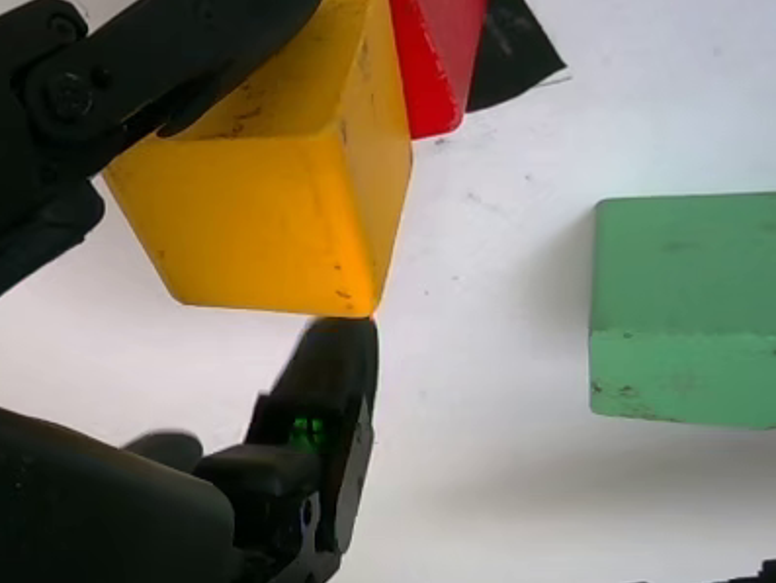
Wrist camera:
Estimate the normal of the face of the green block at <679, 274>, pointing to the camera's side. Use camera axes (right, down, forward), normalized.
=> x=-0.23, y=-0.59, z=-0.78
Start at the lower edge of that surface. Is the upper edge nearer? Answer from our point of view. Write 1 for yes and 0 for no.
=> 0
